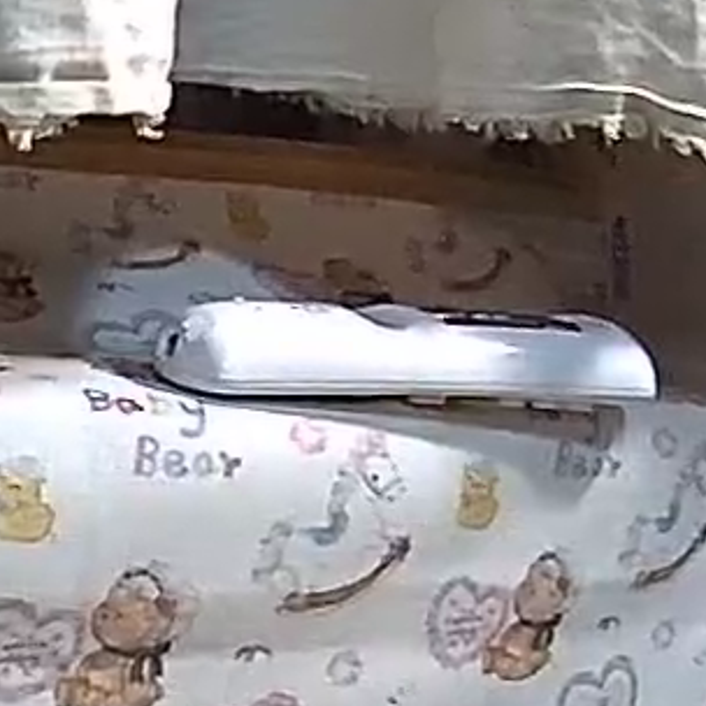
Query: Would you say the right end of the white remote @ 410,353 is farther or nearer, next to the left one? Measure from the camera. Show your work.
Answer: Ends: right 656,368; left 161,345
Axis, left to right (right, down, forward): x=0.90, y=0.02, z=0.44
Result: farther
